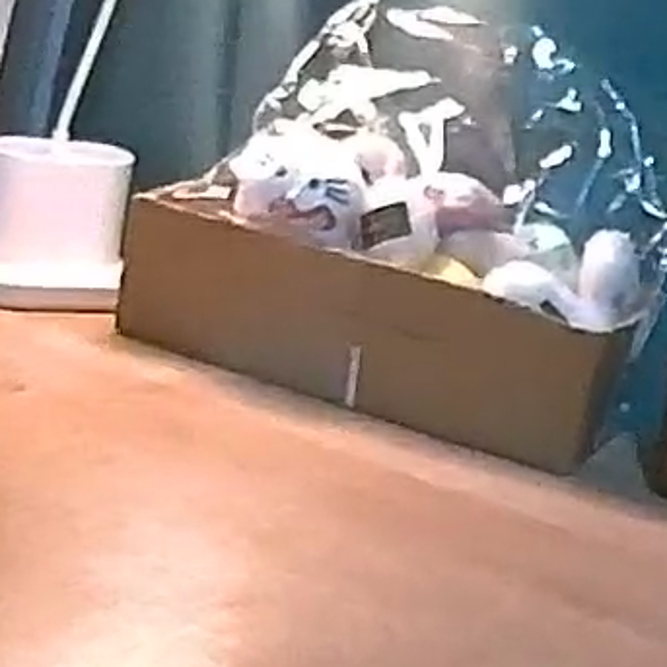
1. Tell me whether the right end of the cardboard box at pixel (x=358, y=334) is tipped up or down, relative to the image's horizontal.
down
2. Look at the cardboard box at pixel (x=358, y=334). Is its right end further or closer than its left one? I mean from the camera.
closer
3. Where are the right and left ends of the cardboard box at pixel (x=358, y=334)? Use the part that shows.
(x=606, y=420) and (x=114, y=249)
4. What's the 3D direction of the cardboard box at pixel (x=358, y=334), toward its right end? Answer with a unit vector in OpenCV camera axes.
(0.87, 0.30, -0.39)
